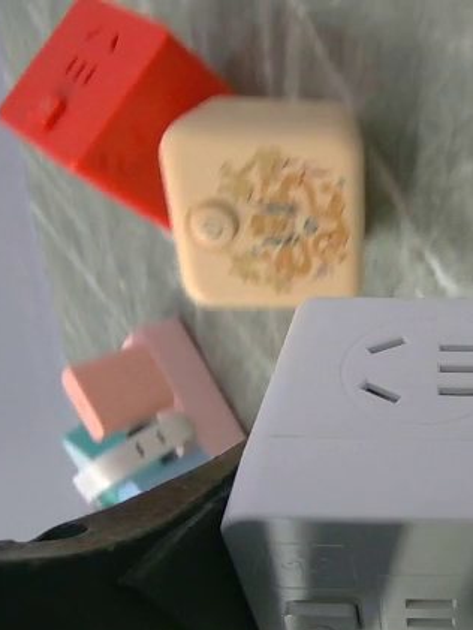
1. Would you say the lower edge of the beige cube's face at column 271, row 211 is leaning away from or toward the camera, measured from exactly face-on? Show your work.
Normal (right, down, forward): [-0.18, 0.46, -0.87]
Result: away
